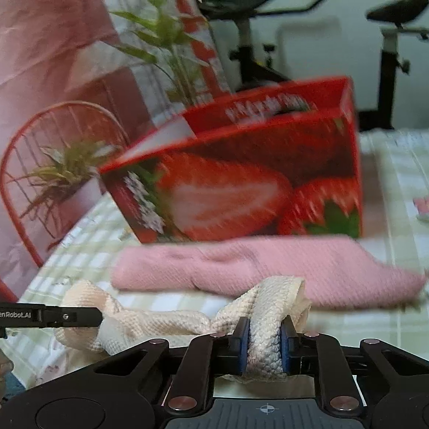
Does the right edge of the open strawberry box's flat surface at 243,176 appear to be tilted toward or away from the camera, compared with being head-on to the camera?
toward
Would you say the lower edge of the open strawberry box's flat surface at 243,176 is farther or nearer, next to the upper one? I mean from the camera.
farther
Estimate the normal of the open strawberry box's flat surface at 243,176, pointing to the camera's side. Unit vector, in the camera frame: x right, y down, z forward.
[-0.41, 0.60, -0.69]
